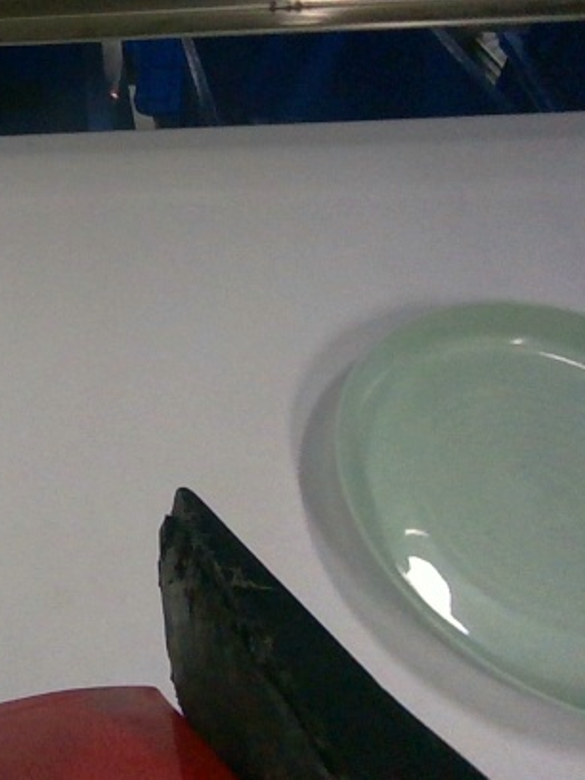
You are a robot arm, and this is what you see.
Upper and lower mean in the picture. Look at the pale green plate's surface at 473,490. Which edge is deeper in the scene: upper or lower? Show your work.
Normal (right, down, forward): (0.25, -0.53, -0.81)
Result: upper
